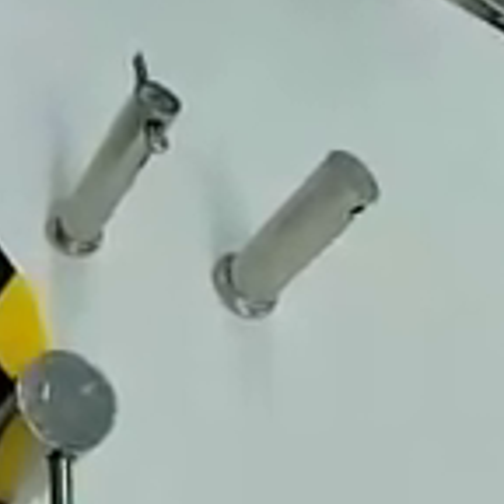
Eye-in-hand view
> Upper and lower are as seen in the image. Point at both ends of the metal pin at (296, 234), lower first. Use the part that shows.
(227, 304) and (363, 164)
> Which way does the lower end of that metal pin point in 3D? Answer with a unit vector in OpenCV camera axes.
x=-0.55, y=0.57, z=0.61
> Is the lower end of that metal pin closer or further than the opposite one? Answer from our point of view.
further
